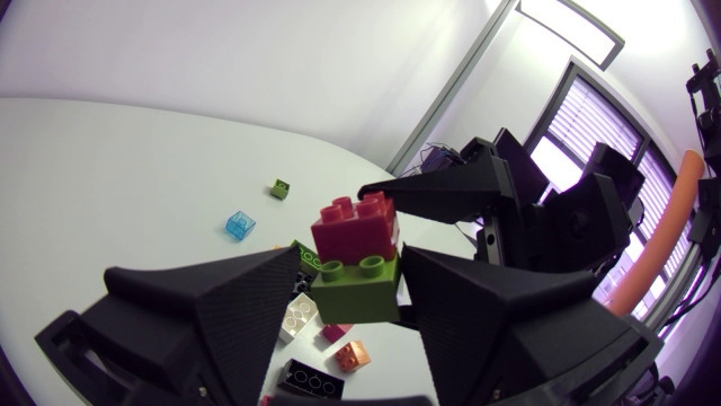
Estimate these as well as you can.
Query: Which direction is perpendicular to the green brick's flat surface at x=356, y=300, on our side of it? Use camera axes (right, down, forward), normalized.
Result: [-0.12, 0.41, -0.90]
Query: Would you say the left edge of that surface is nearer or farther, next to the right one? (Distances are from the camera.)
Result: farther
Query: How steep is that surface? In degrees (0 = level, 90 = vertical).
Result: 88°
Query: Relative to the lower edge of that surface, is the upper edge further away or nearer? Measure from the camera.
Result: nearer
